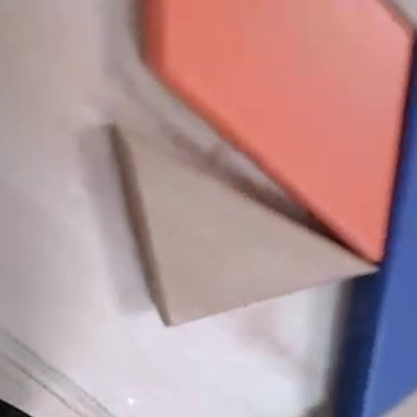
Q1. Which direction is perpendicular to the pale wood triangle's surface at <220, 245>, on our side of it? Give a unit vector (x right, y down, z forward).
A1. x=0.26, y=0.19, z=-0.95

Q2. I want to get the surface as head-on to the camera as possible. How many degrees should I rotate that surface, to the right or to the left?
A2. Turn it left by 16 deg

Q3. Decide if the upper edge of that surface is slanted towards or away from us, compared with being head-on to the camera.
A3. Towards

